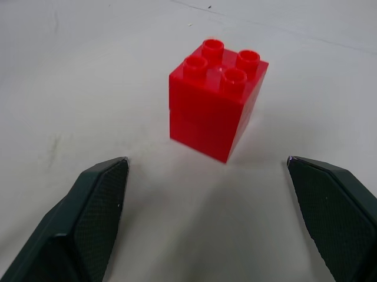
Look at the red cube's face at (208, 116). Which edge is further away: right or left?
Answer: left
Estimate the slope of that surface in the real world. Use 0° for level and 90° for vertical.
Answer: 88°
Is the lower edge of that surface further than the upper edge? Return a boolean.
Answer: true
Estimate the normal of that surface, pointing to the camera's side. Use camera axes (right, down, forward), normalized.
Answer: x=-0.48, y=0.64, z=-0.60
